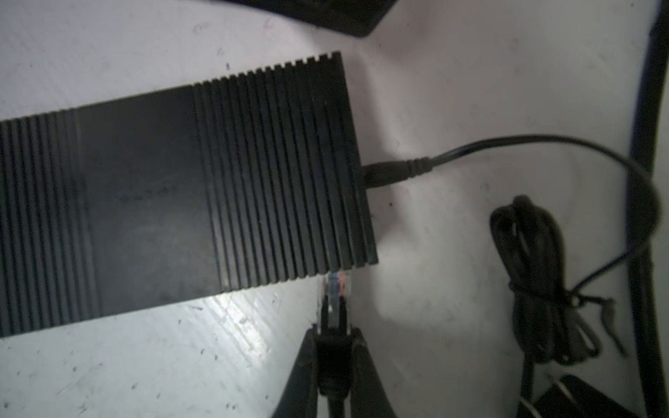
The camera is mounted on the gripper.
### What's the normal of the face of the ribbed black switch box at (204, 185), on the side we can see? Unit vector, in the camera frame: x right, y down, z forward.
[-0.04, -0.04, -1.00]

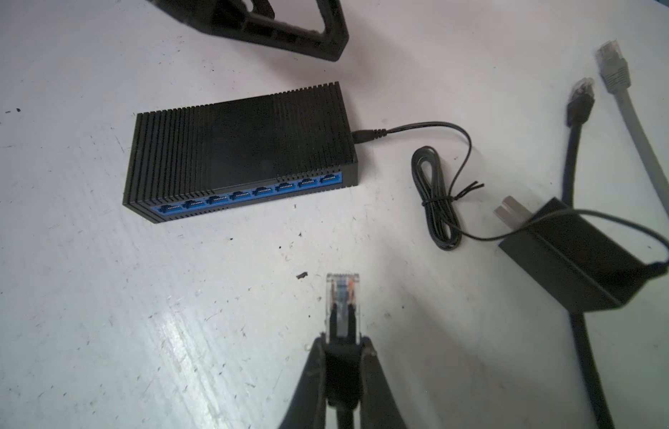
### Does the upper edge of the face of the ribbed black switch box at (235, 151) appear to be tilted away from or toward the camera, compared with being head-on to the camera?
away

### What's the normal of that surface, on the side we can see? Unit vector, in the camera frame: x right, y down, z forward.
[-0.04, -0.37, -0.93]

